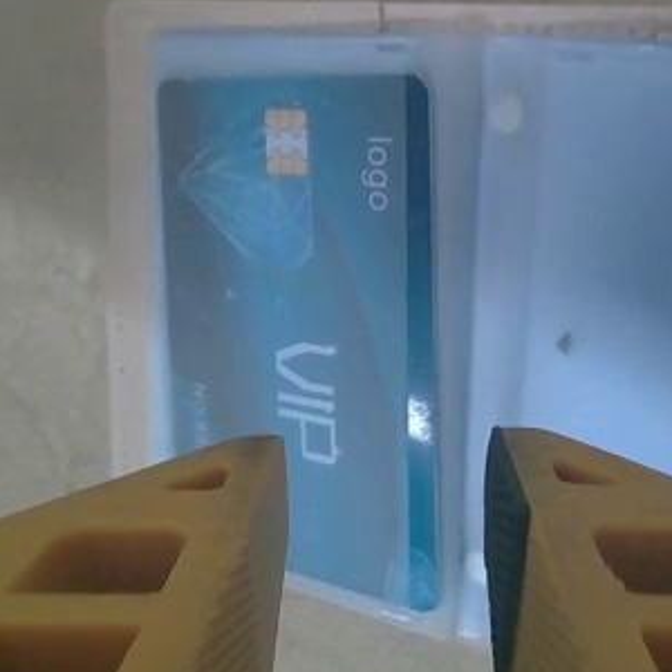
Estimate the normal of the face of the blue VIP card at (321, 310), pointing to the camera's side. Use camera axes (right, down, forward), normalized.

x=-0.58, y=0.27, z=-0.77

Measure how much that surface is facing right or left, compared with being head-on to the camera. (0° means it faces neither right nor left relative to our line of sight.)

left by 37°

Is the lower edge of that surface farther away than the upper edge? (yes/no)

yes

